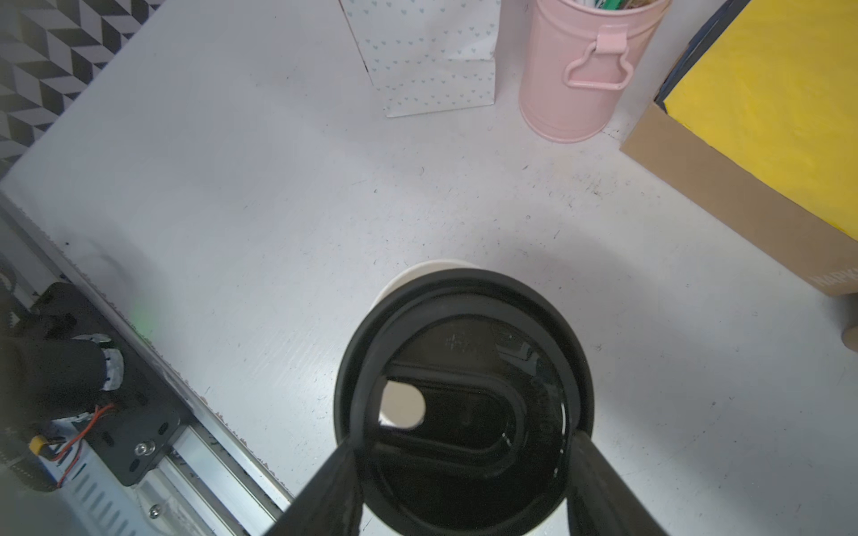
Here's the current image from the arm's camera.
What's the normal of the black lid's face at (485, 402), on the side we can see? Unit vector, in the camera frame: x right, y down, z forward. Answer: (-0.08, -0.12, -0.99)
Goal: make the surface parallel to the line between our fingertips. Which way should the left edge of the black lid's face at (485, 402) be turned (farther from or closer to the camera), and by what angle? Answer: turn it closer to the camera by 1°
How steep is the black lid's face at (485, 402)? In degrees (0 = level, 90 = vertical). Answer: 8°
